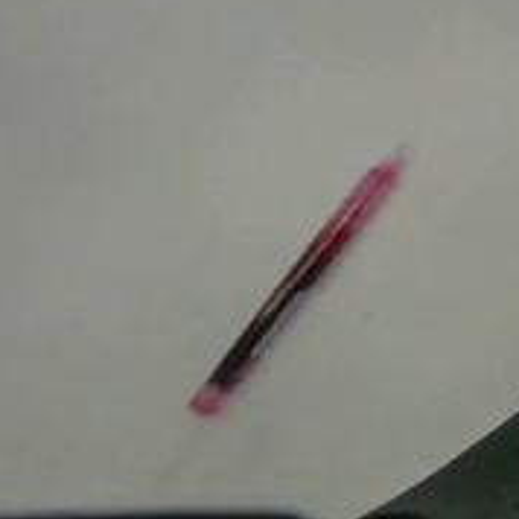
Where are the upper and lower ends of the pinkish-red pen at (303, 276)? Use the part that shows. (403, 148) and (197, 413)
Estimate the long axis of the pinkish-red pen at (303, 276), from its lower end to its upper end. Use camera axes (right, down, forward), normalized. (0.56, -0.78, -0.27)
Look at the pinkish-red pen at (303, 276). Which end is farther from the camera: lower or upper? The lower end.
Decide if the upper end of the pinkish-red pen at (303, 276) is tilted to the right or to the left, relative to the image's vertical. To the right.
